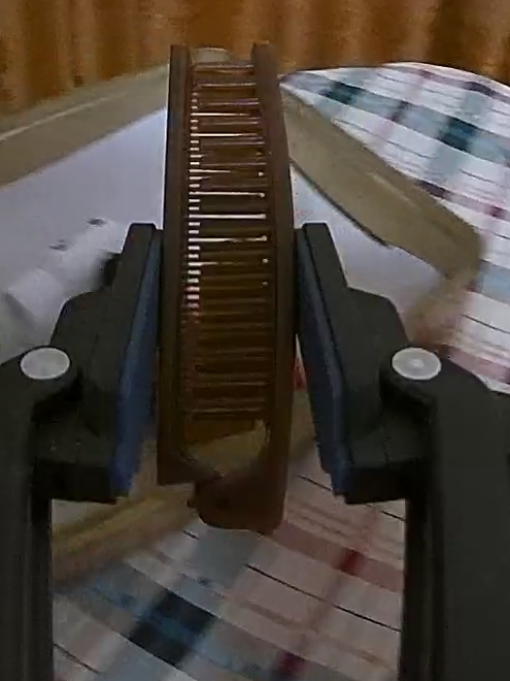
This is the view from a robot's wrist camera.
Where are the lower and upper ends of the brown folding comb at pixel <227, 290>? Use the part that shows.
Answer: <223, 531> and <229, 45>
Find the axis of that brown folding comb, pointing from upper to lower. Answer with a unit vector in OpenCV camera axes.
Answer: x=0.01, y=0.96, z=-0.29
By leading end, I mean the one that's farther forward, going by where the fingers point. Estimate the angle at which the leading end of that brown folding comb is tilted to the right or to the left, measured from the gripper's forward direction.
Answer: 1 degree right
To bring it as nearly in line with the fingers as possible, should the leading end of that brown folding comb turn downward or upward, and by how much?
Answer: turn it 35 degrees down
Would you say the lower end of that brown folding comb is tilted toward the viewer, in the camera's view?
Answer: yes
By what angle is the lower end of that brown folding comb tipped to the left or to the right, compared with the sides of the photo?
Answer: 1 degree left
